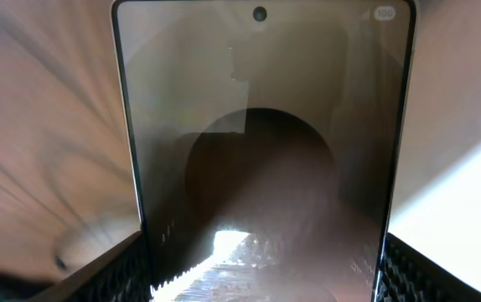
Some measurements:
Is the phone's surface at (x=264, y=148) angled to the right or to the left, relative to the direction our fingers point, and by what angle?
Left by 1°

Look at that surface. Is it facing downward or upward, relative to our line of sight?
Down

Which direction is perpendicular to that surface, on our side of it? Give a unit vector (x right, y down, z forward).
[-0.12, 0.25, -0.96]

